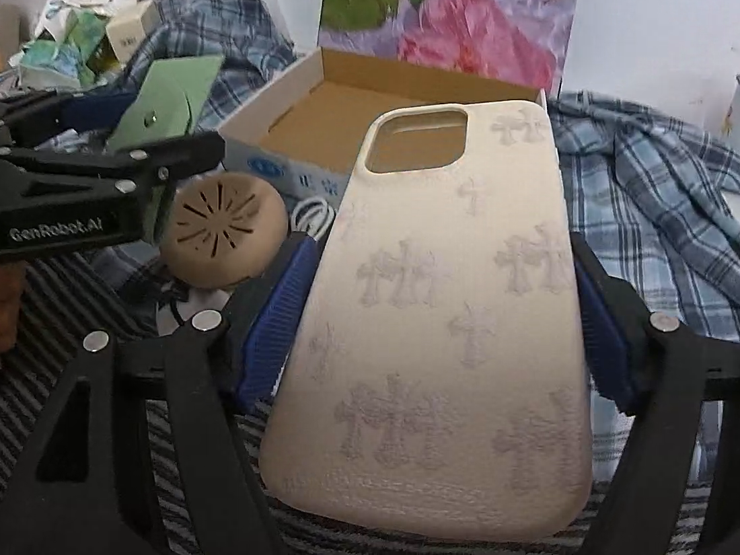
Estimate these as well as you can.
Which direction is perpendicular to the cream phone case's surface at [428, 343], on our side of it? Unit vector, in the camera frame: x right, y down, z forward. [-0.25, -0.61, -0.75]
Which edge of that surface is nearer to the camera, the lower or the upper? The lower edge.
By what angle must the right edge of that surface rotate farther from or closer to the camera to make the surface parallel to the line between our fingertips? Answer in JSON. {"turn": "farther", "degrees": 9}
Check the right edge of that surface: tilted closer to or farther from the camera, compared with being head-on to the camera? Closer.
